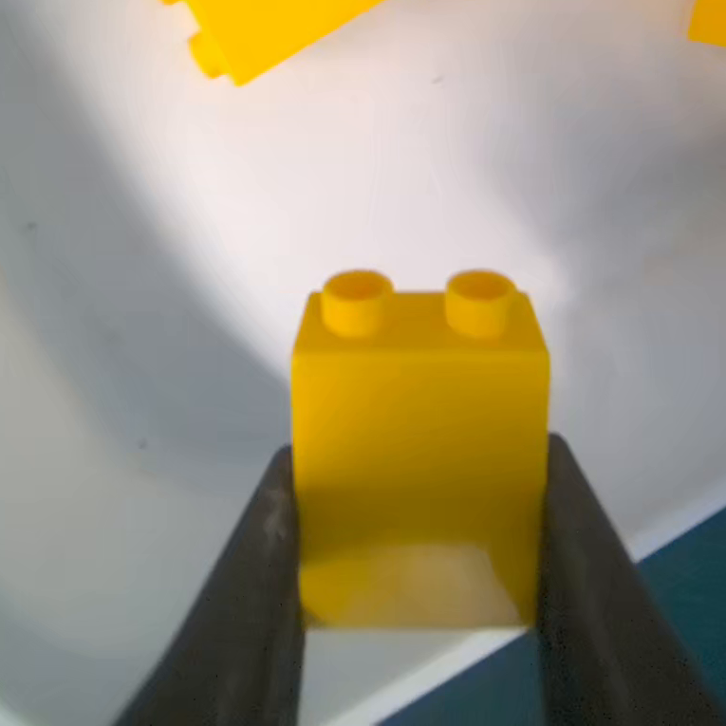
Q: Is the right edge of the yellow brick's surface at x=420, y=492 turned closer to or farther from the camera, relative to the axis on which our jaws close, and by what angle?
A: 1° farther from the camera.
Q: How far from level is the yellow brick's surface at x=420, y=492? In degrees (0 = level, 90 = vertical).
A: 9°.
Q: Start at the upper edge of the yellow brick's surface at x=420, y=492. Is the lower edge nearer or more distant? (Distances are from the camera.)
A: More distant.
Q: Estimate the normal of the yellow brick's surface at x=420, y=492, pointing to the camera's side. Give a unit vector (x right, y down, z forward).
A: [-0.04, 0.49, -0.87]
